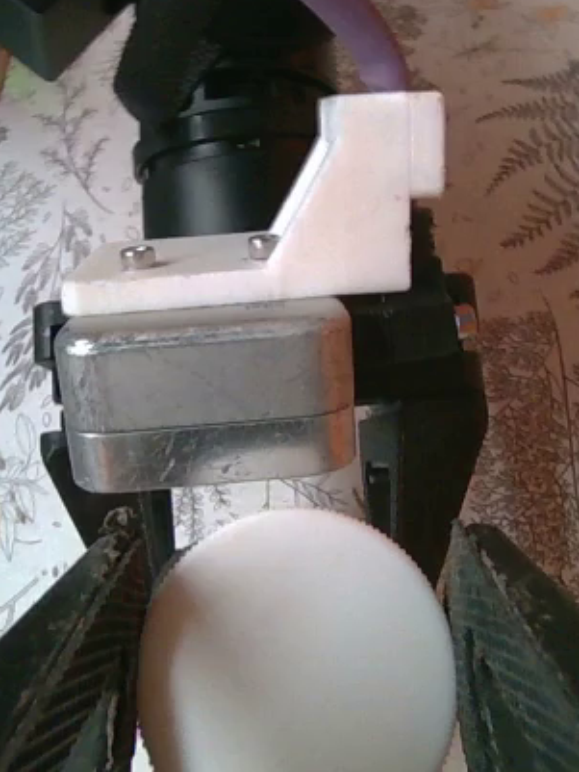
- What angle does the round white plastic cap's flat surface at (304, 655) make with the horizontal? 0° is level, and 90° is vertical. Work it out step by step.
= Normal (right, down, forward): x=0.00, y=-0.22, z=-0.97
Up: x=-0.14, y=-0.35, z=-0.92
Result: 11°.
